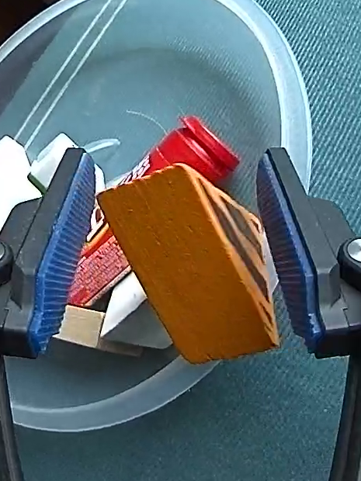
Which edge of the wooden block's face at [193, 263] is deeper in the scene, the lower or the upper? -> The lower edge
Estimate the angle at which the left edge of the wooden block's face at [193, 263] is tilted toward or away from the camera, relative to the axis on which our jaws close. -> Away from the camera by 13°
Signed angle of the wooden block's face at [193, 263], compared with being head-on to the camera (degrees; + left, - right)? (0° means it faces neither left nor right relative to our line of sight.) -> 11
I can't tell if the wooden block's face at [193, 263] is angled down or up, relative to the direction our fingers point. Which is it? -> Up
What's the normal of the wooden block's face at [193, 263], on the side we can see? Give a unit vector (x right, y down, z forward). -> [-0.21, 0.27, -0.94]
